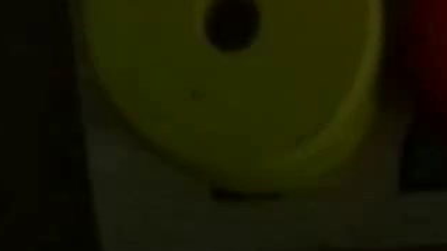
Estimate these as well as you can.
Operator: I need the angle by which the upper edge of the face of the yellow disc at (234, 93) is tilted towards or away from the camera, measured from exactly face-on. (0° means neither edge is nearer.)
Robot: 8° away
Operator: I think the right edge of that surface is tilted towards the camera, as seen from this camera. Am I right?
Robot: yes
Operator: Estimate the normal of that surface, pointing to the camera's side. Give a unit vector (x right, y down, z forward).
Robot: x=-0.17, y=-0.12, z=-0.98
